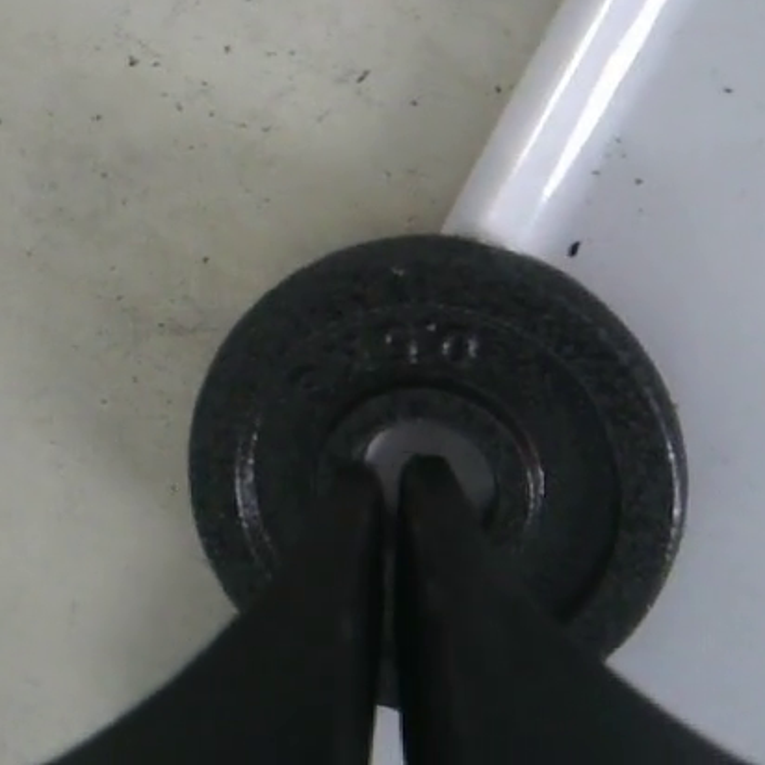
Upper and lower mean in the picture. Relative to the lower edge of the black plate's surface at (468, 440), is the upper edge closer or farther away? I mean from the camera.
Closer.

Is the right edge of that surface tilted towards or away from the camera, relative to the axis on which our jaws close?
Towards.

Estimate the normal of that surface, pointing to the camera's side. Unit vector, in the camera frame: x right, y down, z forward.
(-0.22, 0.27, -0.94)

